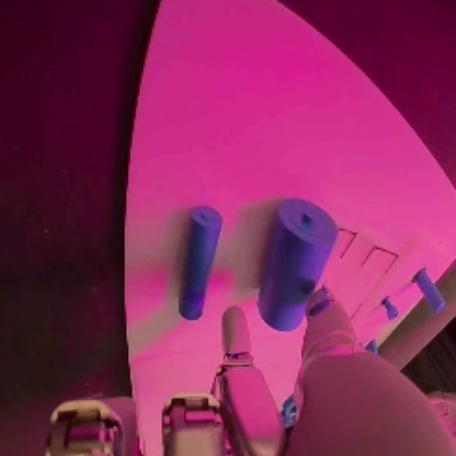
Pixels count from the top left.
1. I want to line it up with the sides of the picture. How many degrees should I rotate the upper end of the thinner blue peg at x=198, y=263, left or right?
Turn it left by 11°.
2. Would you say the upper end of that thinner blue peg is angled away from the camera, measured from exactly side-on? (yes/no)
No.
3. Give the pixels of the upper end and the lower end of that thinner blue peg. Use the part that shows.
x=209, y=208 and x=188, y=319
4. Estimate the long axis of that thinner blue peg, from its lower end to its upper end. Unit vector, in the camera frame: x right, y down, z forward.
(0.27, -0.83, -0.48)
